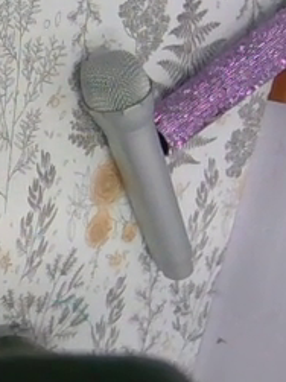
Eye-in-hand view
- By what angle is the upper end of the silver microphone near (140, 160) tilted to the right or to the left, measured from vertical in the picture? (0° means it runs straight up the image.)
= 19 deg left
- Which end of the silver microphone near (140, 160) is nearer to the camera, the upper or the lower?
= upper
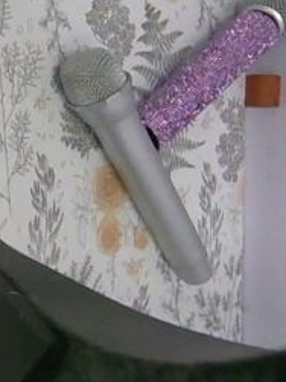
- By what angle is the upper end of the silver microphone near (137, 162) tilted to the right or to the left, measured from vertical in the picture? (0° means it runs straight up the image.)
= 29 deg left
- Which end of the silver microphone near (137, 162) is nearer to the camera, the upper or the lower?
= upper
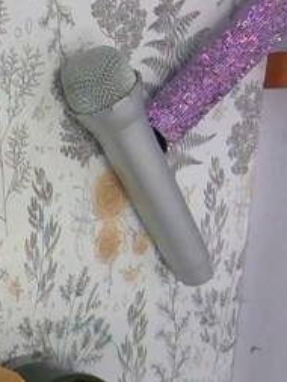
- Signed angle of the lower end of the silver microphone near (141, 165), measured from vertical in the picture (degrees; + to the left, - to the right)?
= -26
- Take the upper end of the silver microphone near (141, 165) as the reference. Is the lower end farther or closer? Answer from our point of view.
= farther
